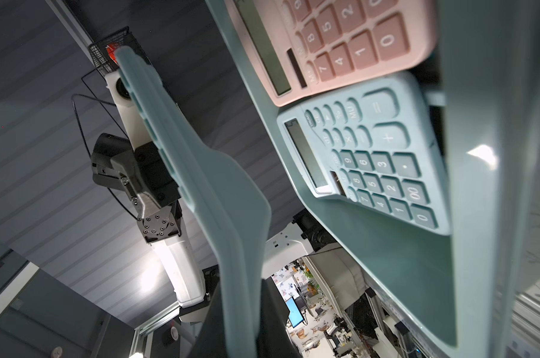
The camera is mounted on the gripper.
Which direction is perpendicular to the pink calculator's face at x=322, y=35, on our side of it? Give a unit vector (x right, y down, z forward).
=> (-0.78, 0.59, -0.22)
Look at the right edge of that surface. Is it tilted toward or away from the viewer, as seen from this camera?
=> toward
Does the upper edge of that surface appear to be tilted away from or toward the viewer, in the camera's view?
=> toward
